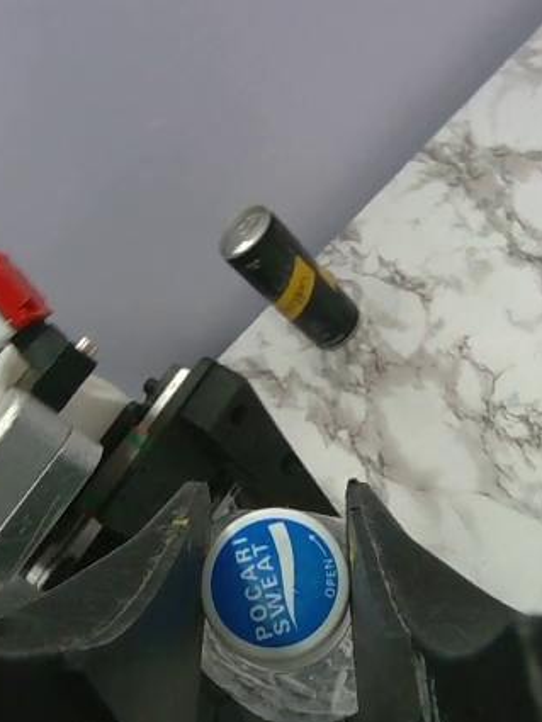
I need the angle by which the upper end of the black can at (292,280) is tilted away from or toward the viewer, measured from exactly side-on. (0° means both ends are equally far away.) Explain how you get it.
Ends: upper (235,219); lower (347,339)
Axis, lower to upper (right, down, forward): [-0.60, -0.54, -0.59]
Result: toward the viewer by 33 degrees
